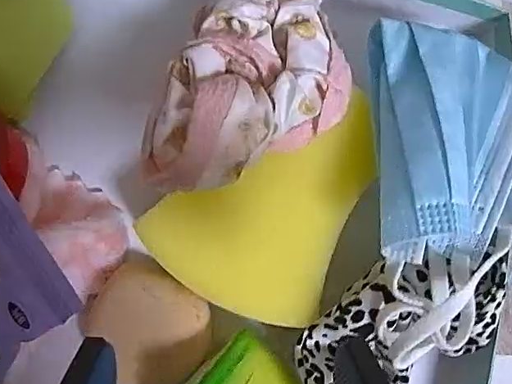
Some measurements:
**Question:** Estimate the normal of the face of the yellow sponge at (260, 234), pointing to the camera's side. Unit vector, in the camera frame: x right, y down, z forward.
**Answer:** (0.03, -0.05, -1.00)

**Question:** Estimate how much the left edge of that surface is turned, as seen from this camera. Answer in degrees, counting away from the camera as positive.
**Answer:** -2

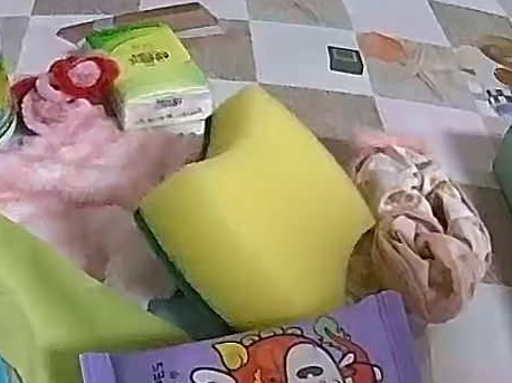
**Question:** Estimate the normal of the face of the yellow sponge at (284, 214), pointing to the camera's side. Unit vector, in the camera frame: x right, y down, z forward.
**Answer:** (0.67, -0.53, -0.52)

